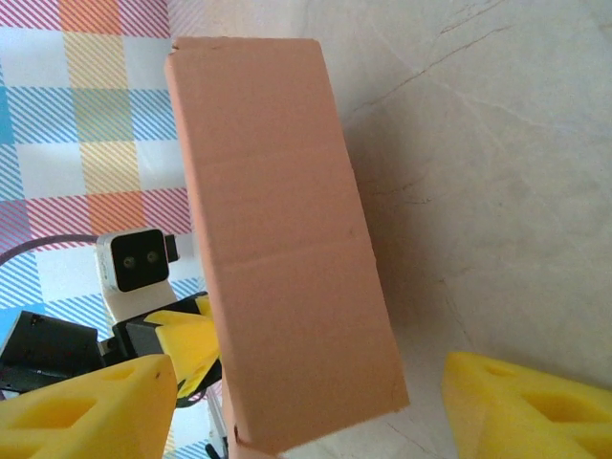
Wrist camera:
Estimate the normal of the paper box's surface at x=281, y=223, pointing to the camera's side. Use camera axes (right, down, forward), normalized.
[0.16, -0.18, -0.97]

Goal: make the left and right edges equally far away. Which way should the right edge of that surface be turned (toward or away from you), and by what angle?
Turn it toward me by 6°.

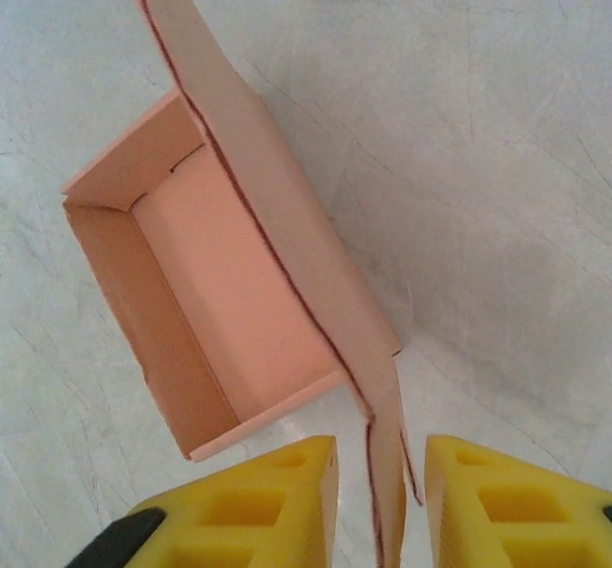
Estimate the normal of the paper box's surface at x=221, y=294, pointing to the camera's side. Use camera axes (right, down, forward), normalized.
[-0.42, 0.03, -0.91]

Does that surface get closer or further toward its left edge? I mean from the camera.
Further.

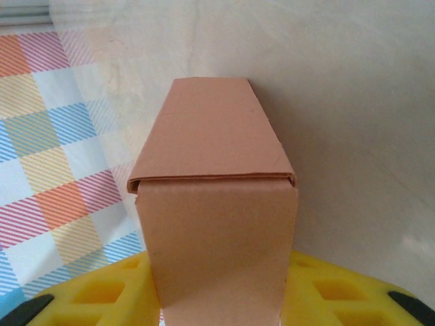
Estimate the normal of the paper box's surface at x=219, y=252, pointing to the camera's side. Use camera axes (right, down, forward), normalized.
[-0.01, 0.48, -0.88]

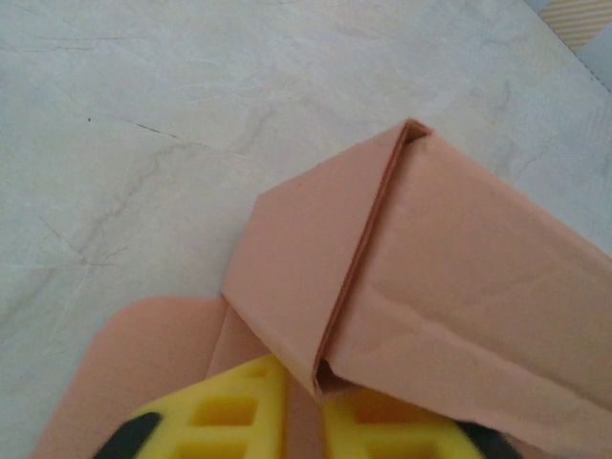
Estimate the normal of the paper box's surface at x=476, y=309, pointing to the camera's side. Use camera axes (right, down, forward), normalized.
[0.34, 0.02, -0.94]

